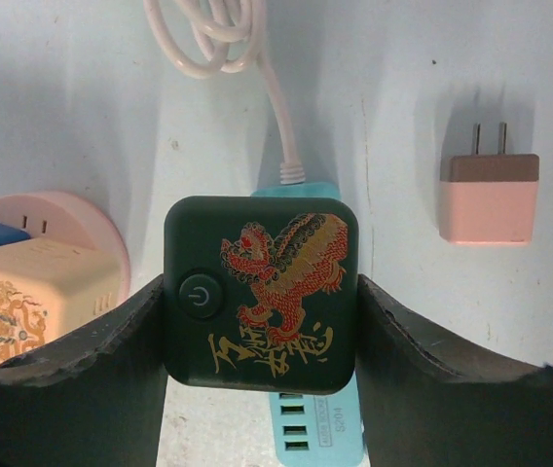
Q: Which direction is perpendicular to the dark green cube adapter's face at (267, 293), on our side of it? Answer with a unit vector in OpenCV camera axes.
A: (-0.08, 0.03, -1.00)
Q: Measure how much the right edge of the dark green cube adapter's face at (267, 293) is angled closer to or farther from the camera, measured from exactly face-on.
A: 6 degrees closer.
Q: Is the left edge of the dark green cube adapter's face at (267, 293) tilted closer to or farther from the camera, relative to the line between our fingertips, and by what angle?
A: 6 degrees farther.
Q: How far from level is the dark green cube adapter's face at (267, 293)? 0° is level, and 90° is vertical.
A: 7 degrees.
